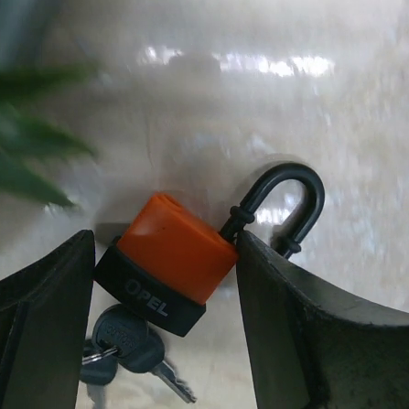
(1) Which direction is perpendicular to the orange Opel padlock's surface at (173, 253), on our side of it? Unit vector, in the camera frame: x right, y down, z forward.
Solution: [0.10, 0.10, -0.99]
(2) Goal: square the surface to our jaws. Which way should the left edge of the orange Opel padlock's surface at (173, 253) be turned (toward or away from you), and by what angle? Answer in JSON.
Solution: {"turn": "none", "degrees": 0}
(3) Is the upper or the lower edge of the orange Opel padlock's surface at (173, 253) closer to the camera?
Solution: Upper.
